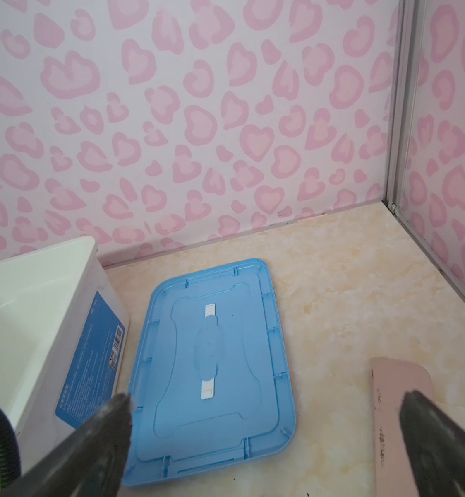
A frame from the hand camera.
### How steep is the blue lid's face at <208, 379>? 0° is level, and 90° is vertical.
1 degree

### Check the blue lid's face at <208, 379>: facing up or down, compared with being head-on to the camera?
up

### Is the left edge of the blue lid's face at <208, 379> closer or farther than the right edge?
farther

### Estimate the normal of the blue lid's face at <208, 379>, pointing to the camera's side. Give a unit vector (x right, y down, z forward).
(-0.27, -0.75, -0.61)

